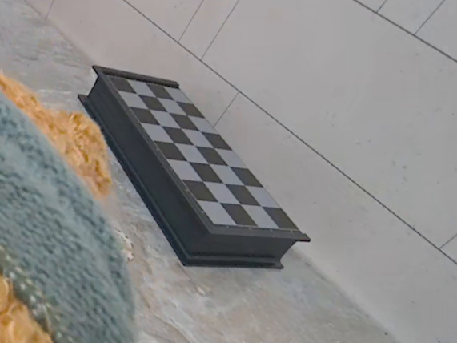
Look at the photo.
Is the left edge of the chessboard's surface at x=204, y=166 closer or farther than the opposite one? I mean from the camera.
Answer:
Closer
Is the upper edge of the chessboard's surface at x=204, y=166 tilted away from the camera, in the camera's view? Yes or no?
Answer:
Yes
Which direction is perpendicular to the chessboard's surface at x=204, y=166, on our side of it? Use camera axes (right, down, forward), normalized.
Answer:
(0.54, -0.74, -0.39)
